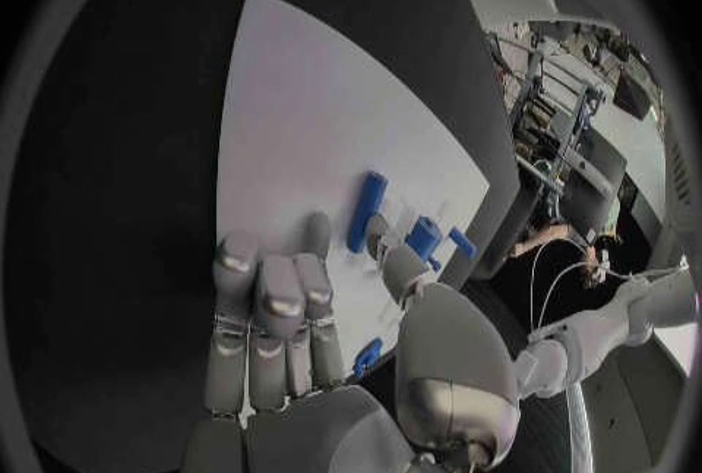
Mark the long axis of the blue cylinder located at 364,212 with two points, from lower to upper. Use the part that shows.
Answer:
350,250 and 378,174
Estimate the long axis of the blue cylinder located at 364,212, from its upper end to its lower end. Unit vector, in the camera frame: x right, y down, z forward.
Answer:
(-0.35, 0.79, 0.50)
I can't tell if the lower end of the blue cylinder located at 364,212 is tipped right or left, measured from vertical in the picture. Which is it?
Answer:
left
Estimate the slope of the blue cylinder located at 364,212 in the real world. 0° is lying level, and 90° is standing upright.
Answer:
3 degrees
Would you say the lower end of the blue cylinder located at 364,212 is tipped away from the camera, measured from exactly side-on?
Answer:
yes
